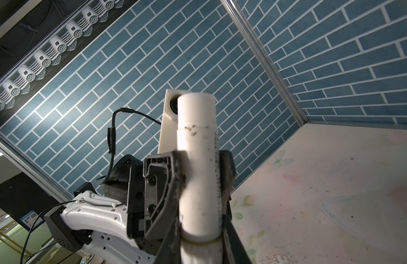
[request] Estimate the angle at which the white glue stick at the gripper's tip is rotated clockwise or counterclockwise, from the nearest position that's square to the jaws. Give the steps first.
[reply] Ends: upper <198, 92>; lower <204, 263>
Axis, lower to upper (right, down, forward): x=-0.03, y=-0.99, z=0.13
Fingers: x=-0.04, y=-0.42, z=0.91
Result: 2 degrees CCW
